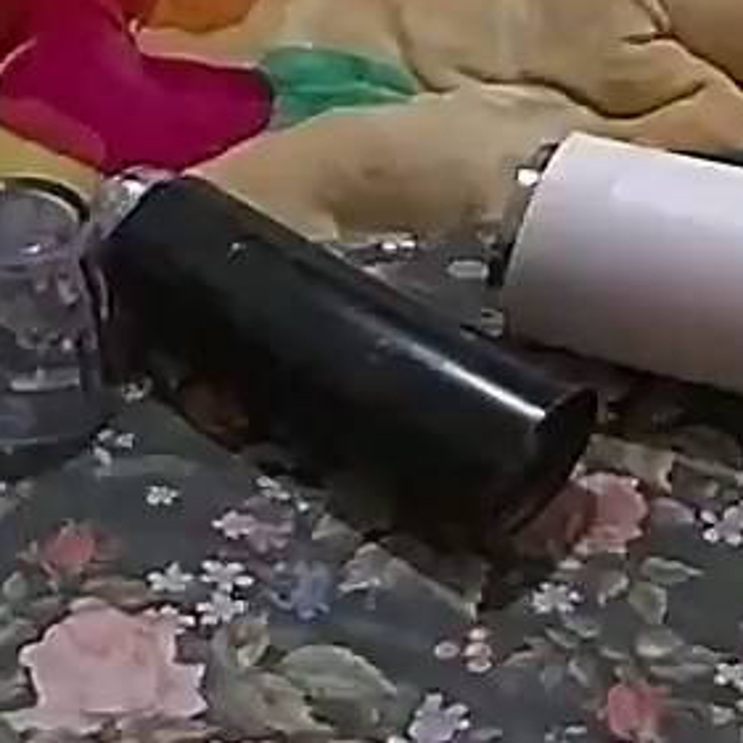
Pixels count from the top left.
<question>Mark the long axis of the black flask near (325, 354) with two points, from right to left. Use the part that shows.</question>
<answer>(556, 496) and (101, 199)</answer>
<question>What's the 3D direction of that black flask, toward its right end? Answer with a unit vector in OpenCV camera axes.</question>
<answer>x=0.74, y=0.52, z=-0.42</answer>
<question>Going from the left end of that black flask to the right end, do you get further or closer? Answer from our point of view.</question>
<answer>Closer.</answer>
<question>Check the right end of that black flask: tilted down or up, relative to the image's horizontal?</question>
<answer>Down.</answer>
